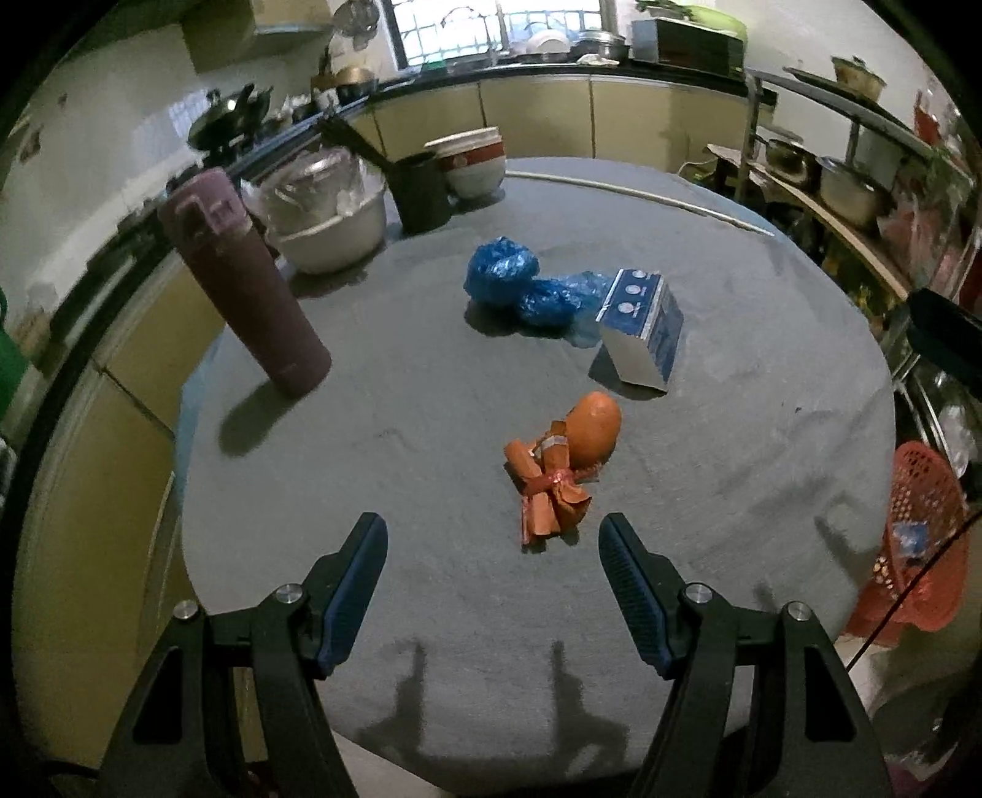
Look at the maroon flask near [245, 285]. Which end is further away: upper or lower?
the lower end
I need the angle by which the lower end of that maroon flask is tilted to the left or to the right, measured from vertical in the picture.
31° to the right
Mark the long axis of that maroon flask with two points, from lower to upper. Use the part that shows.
[313, 388] and [189, 180]
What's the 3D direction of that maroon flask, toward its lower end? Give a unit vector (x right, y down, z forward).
[0.10, 0.59, 0.80]
